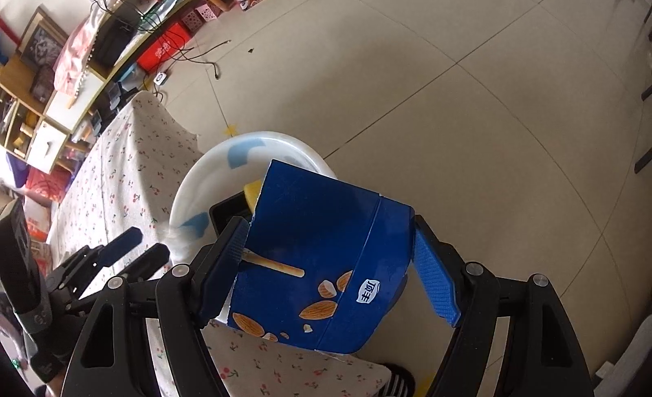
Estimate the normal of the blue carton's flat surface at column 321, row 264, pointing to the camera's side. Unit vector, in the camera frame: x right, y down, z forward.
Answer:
[0.07, 0.04, -1.00]
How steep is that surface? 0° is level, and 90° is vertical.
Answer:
24 degrees.
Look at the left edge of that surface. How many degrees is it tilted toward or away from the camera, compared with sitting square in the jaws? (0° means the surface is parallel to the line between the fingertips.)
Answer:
Toward by 4 degrees.
